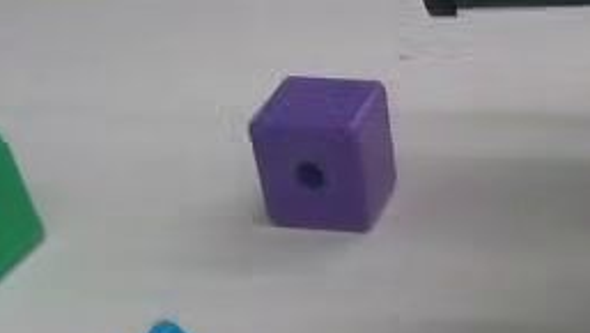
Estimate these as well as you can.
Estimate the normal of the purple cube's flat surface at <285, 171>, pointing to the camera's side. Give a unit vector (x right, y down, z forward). [-0.29, 0.47, -0.83]
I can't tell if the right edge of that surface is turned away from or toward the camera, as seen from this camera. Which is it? Toward the camera.
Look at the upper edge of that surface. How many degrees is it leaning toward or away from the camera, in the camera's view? 30° toward the camera.
